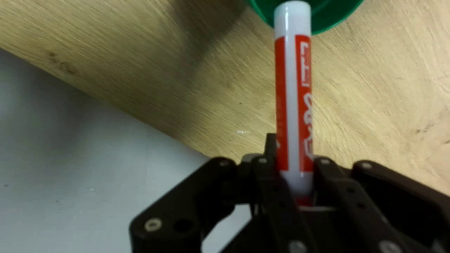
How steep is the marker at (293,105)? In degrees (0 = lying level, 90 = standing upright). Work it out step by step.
Ends: upper (291,0); lower (296,203)
Axis, lower to upper (right, down, forward): x=-0.01, y=-1.00, z=0.05
Up: x=0.21, y=0.57, z=-0.79
Result: 38 degrees
